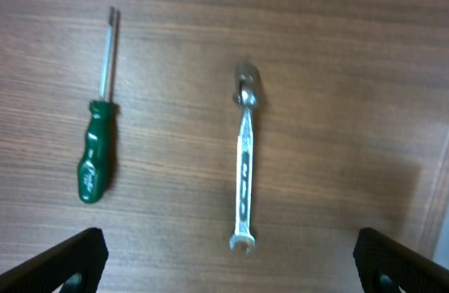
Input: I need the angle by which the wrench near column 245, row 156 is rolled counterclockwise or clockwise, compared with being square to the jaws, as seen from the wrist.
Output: Clockwise by 1 degree.
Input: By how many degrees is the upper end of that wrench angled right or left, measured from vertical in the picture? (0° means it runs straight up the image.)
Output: Right by 2 degrees.
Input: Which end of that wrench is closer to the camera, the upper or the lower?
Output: The upper end.
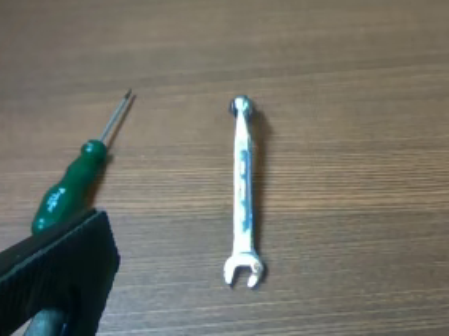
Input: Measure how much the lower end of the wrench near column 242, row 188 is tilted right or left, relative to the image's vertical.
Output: 0 degrees.
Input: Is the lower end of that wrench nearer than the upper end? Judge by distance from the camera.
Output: Yes.
